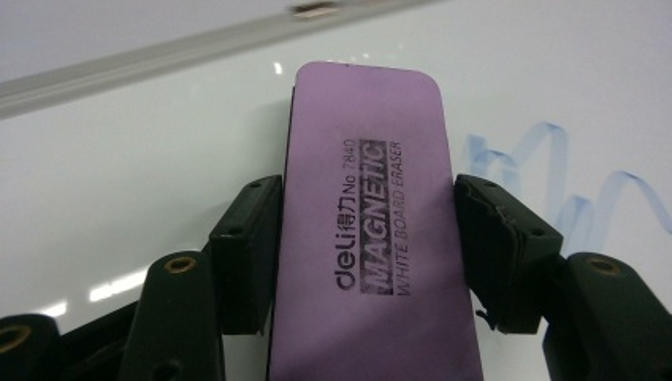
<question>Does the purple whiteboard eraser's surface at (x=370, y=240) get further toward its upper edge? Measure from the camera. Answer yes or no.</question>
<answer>yes</answer>
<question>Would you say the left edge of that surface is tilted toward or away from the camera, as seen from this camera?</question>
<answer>toward</answer>
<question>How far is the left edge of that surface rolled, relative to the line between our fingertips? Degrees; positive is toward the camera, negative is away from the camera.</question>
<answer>6</answer>
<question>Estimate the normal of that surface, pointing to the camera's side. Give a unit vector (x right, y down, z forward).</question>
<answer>x=0.11, y=-0.41, z=-0.91</answer>
